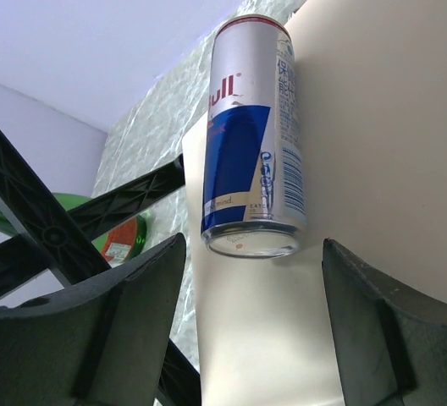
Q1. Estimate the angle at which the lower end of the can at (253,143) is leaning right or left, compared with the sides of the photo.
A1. 1° right.

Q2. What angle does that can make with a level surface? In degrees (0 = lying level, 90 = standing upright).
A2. 2°.

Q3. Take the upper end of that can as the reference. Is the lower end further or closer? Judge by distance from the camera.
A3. Closer.

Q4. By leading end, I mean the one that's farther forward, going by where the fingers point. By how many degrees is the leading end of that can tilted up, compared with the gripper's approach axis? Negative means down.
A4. 18

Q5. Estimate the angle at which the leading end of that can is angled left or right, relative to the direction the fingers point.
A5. 2° left.

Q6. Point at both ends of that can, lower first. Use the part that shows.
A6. (254,257) and (251,14)

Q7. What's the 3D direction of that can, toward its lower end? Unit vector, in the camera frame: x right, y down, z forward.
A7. (-0.02, 0.92, -0.38)

